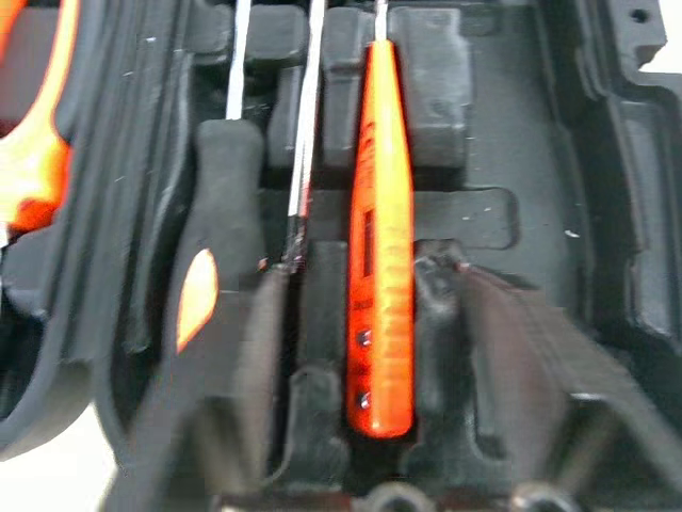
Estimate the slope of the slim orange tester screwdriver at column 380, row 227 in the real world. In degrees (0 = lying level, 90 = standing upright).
3°

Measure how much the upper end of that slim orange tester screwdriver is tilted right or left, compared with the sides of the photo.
1° right

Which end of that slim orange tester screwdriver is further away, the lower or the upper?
the upper end

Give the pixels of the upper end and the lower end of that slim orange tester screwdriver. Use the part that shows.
column 383, row 0 and column 376, row 438

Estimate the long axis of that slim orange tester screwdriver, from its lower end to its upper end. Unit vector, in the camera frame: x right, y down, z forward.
x=0.04, y=-0.97, z=0.25

